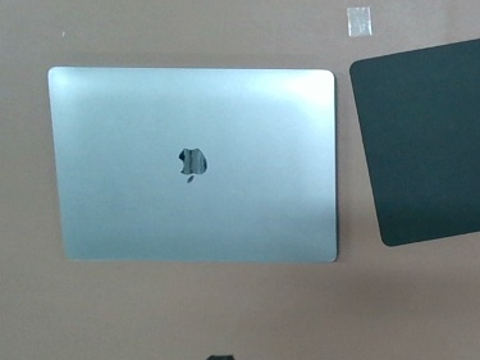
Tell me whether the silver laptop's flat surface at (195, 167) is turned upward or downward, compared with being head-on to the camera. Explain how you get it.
Normal (right, down, forward): x=-0.32, y=0.16, z=-0.93
Result: Downward
